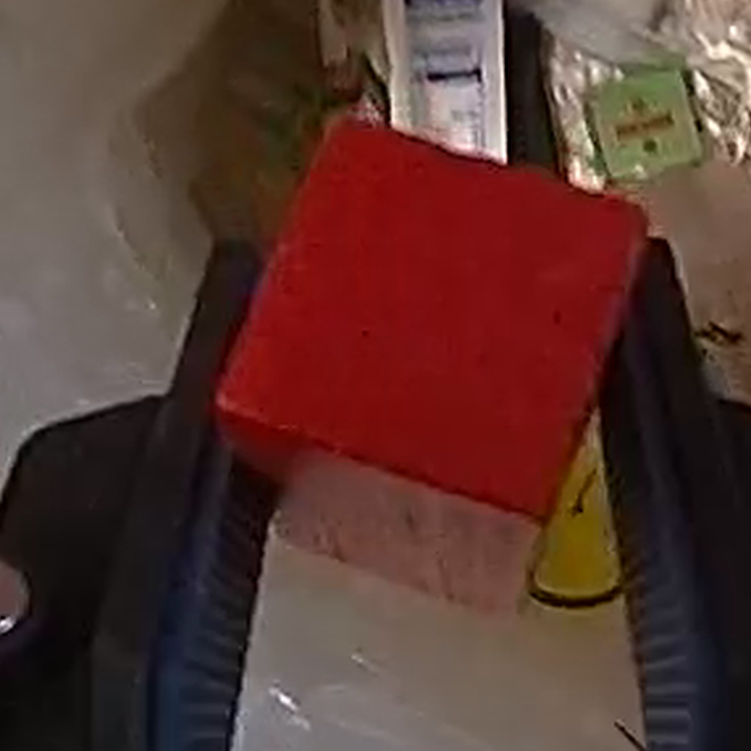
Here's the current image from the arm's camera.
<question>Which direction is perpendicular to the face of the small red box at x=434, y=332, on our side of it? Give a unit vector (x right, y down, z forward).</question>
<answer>(-0.05, -0.30, -0.95)</answer>
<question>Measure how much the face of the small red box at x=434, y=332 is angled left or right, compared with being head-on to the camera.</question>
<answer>1° left</answer>
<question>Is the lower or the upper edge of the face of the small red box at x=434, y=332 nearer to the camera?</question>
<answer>lower</answer>
